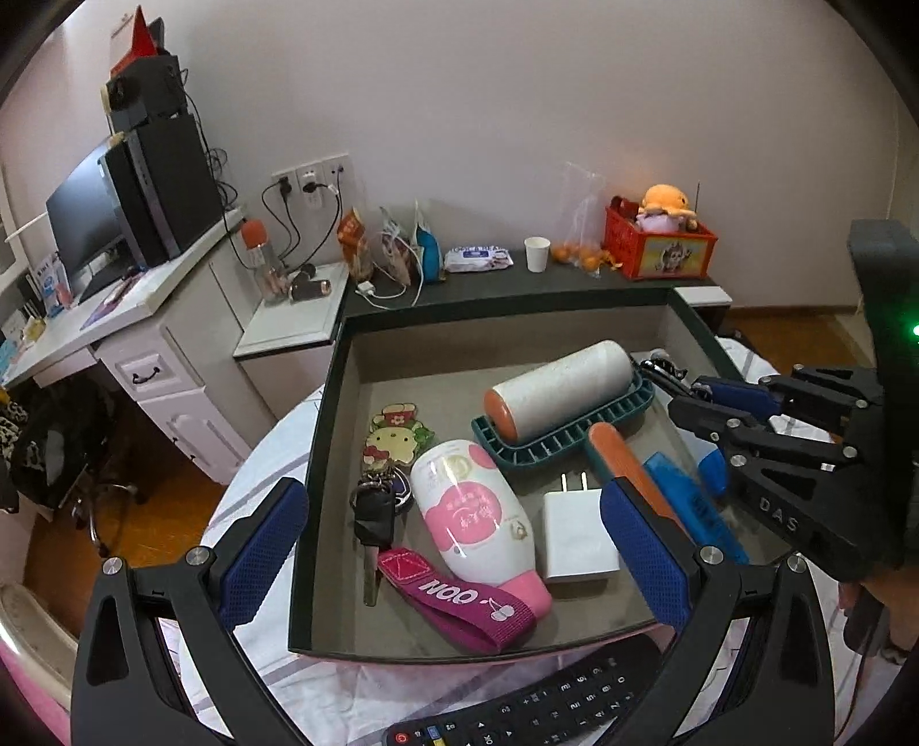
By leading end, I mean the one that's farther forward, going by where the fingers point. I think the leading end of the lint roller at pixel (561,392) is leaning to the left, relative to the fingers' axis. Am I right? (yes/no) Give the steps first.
Ends: right (629,357); left (491,425)
Axis, left to right (right, down, forward): [0.90, -0.37, 0.23]
Fingers: [-0.03, -0.25, 0.97]
Result: no
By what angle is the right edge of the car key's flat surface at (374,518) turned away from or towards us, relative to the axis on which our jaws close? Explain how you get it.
Normal (right, down, forward): [-0.05, -0.49, -0.87]
Line between the fingertips: [1.00, 0.01, 0.04]
Result: towards us by 5 deg
